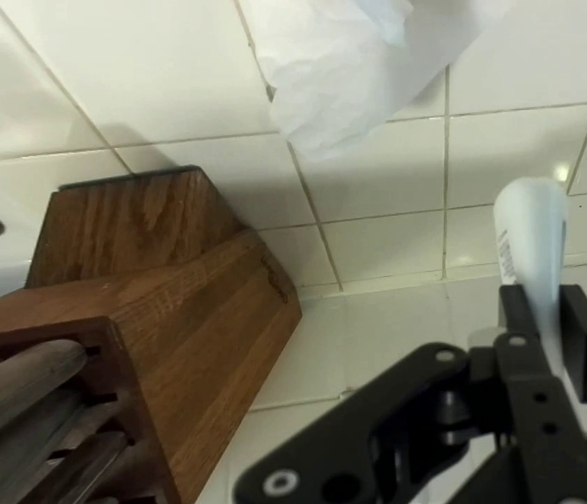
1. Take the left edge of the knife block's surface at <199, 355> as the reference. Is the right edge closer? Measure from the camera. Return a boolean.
False
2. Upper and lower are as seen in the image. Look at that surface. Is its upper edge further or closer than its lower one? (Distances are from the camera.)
Further
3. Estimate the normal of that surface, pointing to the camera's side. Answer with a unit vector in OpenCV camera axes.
(0.95, -0.17, -0.27)
